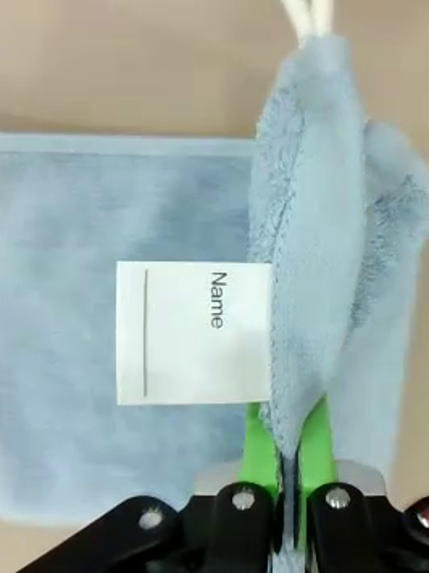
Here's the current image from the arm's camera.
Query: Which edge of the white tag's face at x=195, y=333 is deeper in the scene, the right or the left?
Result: the right edge
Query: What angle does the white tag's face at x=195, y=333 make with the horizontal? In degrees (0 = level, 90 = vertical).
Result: 13 degrees
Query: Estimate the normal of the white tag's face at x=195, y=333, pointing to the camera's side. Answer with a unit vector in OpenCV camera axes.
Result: x=0.19, y=0.02, z=-0.98
